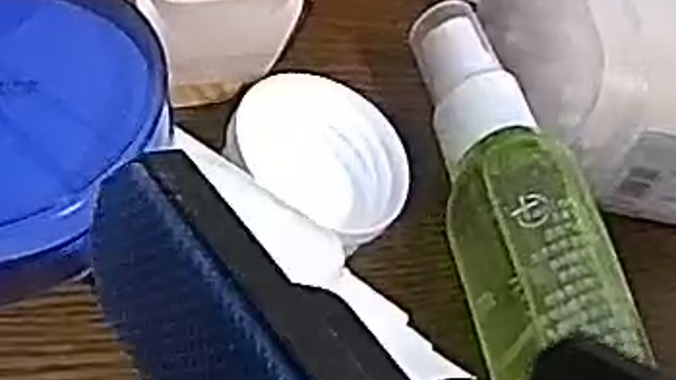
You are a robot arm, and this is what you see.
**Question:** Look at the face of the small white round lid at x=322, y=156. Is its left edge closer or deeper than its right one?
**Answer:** closer

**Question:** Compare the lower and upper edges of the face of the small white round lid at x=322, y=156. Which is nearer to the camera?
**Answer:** lower

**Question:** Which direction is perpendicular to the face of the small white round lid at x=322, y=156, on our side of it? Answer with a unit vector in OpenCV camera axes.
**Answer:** [0.49, -0.57, -0.66]

